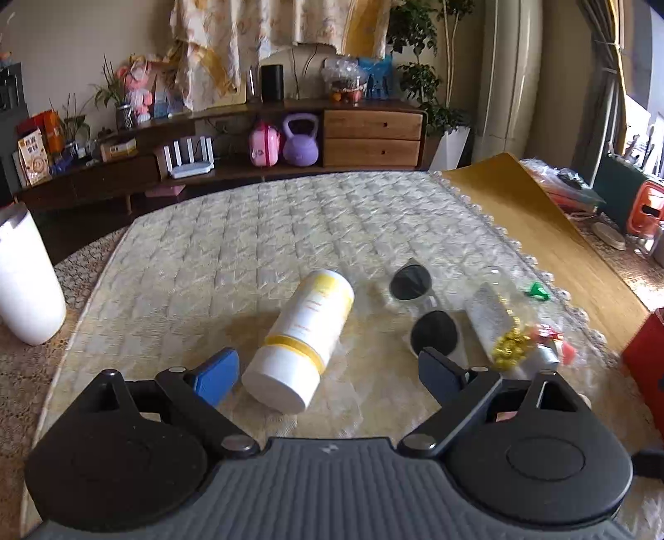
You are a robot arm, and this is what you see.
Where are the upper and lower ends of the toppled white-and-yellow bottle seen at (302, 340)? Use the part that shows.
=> (336, 272) and (269, 407)
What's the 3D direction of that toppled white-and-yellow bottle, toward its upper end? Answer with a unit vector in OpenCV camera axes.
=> (0.31, -0.61, 0.73)
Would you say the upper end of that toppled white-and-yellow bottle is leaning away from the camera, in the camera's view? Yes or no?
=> yes
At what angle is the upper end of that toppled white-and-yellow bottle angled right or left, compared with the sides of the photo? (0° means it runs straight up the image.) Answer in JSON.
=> {"direction": "right", "degrees": 26}
